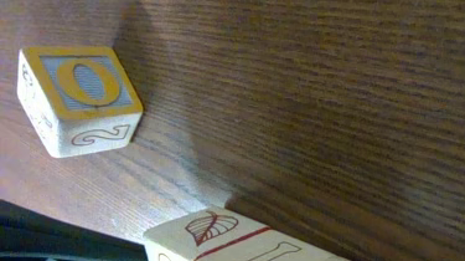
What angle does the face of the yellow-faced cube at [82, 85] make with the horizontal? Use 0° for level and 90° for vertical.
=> 89°
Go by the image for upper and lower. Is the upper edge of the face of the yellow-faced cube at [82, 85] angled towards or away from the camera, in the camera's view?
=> away from the camera
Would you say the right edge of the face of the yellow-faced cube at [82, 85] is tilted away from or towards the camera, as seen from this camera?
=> away from the camera
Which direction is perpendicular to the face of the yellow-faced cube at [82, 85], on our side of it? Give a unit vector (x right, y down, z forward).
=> (0.43, -0.47, -0.77)
